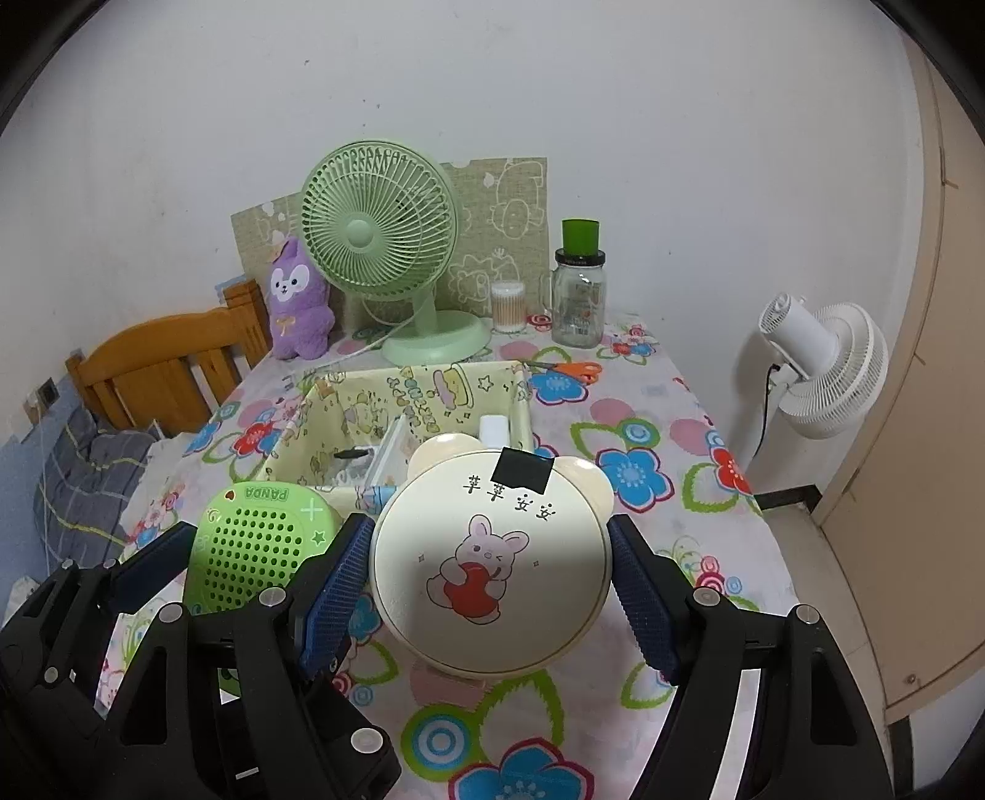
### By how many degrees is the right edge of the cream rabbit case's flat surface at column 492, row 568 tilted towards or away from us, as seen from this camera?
4 degrees towards us

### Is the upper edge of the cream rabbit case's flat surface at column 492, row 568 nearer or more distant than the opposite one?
More distant

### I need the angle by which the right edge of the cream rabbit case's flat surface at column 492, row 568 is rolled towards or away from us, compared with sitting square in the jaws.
5 degrees towards us

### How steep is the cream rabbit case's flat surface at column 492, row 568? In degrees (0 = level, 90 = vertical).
19 degrees

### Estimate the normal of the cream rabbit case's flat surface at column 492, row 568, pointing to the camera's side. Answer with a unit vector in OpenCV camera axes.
[-0.07, -0.58, -0.81]

